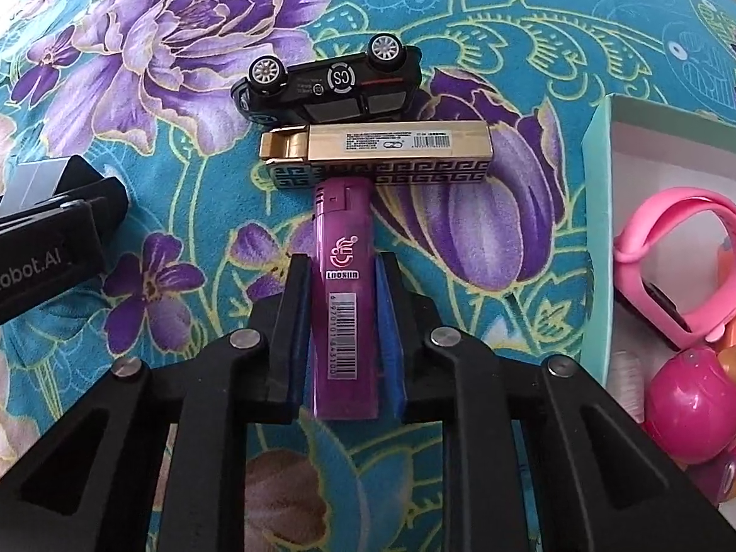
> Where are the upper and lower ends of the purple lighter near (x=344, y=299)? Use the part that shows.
(x=340, y=177) and (x=347, y=419)
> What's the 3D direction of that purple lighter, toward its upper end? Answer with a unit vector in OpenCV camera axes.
x=-0.05, y=-0.97, z=0.24
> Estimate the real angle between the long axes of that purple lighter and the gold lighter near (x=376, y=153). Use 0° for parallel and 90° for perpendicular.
87 degrees.
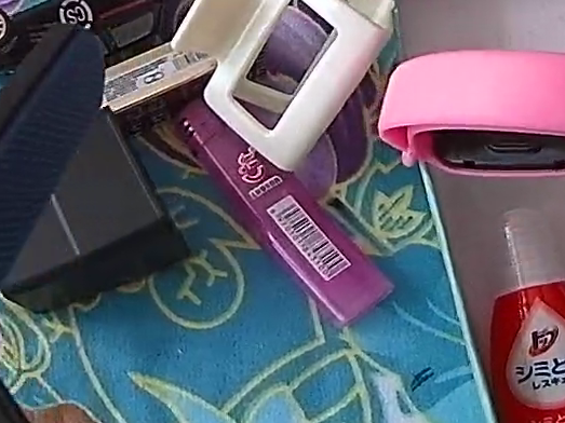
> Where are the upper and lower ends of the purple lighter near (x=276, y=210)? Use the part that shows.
(x=187, y=106) and (x=371, y=308)
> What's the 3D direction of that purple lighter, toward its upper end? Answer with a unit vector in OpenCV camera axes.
x=-0.63, y=-0.74, z=0.25
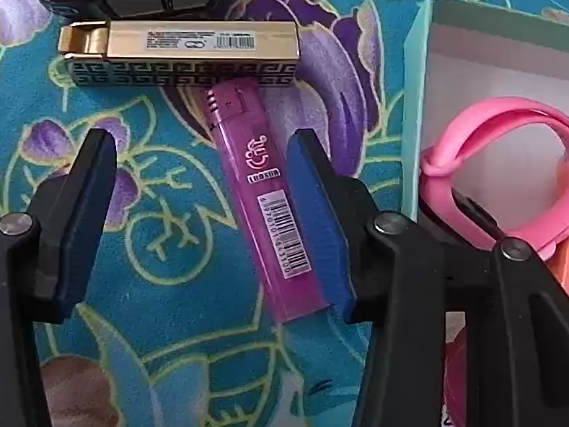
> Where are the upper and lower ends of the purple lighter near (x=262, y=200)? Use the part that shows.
(x=223, y=82) and (x=300, y=316)
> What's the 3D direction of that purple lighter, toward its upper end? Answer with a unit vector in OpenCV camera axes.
x=-0.32, y=-0.93, z=0.17
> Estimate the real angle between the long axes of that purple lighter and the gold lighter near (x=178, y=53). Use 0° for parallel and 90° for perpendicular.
75 degrees.
